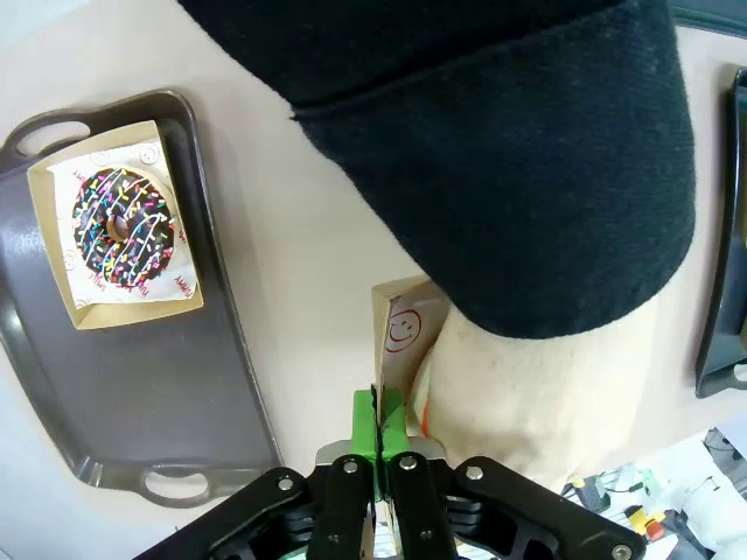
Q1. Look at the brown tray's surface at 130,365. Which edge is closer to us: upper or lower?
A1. upper

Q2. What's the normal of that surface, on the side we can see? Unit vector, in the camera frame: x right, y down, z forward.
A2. [0.05, 0.37, -0.93]

